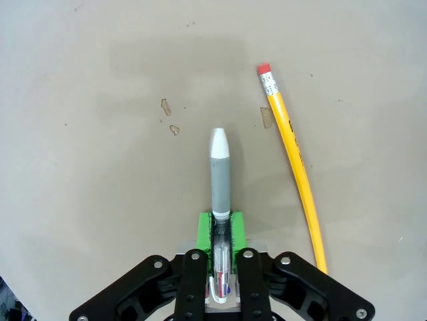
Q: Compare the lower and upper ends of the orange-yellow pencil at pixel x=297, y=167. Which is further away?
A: The lower end
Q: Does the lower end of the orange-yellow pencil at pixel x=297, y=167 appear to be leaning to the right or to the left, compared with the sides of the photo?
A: Right
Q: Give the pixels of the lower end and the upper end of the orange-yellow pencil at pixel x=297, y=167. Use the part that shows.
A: x=324, y=274 and x=260, y=64
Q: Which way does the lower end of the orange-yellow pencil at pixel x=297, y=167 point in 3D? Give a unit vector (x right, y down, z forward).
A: x=0.39, y=0.88, z=0.27
